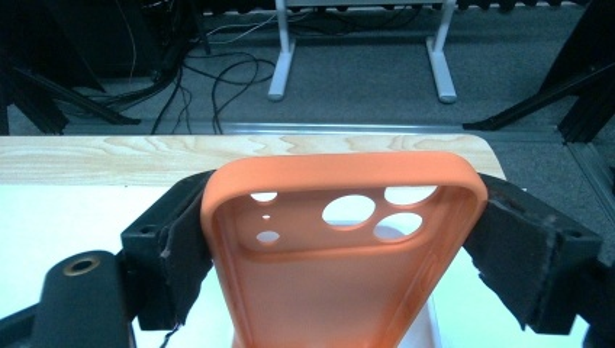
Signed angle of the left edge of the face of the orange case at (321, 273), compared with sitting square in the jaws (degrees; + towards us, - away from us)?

4

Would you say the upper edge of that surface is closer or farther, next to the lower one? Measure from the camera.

closer

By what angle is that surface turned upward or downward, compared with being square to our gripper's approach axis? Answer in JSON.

{"direction": "down", "degrees": 20}

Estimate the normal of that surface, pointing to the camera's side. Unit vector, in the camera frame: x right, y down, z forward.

(0.07, 0.61, -0.79)

